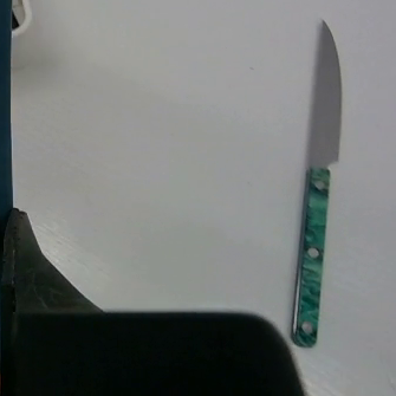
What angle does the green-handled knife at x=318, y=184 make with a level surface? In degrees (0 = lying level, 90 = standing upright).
2 degrees
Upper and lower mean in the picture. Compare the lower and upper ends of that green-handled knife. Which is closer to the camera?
lower
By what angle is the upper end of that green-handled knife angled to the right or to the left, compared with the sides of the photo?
5 degrees right
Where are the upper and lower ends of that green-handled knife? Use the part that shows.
x=332, y=21 and x=303, y=347
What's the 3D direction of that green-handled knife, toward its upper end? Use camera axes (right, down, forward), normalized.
x=0.17, y=-0.93, z=0.34
